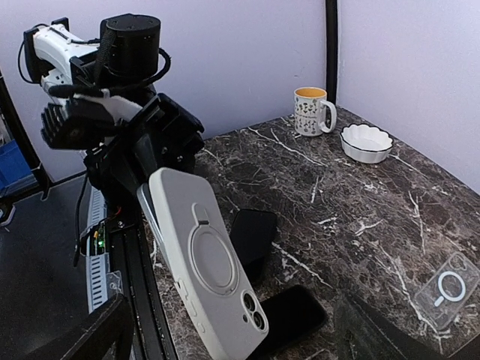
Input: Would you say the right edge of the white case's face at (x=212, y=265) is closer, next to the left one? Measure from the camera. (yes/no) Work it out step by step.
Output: Normal (right, down, forward): [0.80, -0.48, -0.35]
Result: No.
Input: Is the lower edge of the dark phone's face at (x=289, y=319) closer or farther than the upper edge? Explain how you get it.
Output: Normal (right, down, forward): [-0.07, -0.79, -0.61]
Result: Closer.
